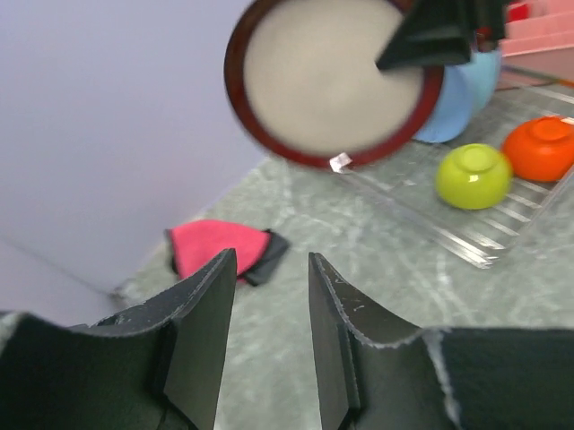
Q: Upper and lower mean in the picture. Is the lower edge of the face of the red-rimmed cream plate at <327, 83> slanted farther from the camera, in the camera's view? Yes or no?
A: yes
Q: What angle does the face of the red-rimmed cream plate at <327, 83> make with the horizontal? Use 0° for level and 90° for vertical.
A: 74 deg
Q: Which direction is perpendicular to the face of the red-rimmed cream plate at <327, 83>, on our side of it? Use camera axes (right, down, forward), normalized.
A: [-0.10, 0.65, -0.76]
